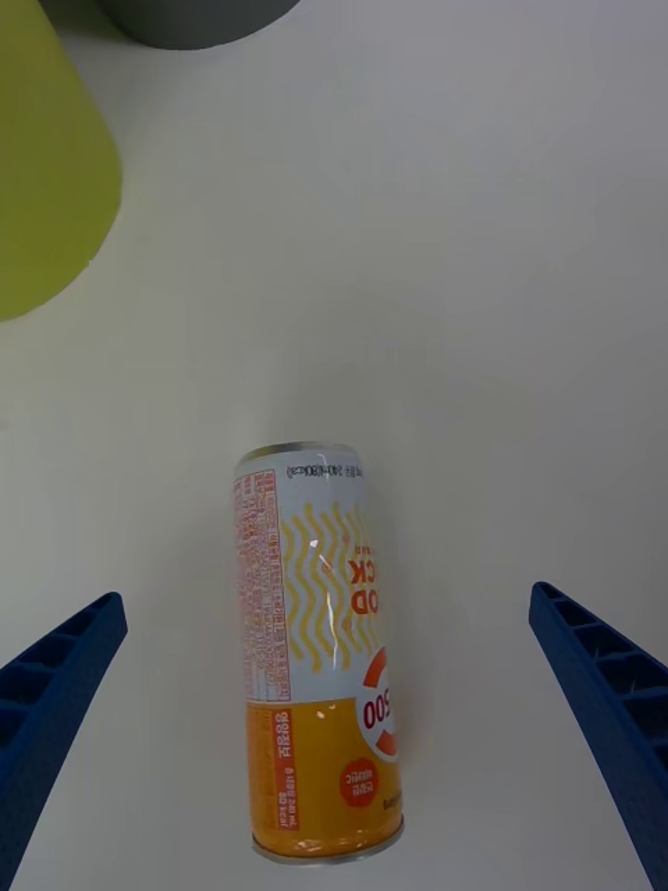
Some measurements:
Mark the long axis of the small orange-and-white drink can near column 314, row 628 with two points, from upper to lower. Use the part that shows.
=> column 296, row 442 and column 338, row 858
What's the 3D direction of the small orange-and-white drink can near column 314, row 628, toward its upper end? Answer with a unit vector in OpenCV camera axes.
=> x=-0.11, y=-0.96, z=0.26
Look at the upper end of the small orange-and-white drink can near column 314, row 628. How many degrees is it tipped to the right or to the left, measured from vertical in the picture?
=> Left by 6 degrees
